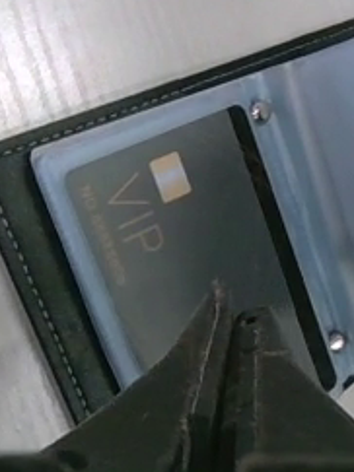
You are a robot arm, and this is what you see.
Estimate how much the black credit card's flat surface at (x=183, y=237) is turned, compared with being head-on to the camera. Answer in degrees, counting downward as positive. 1
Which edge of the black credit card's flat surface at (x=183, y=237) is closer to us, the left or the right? Left.
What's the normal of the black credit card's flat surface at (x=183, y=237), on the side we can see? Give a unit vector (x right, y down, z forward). [0.48, 0.01, -0.88]
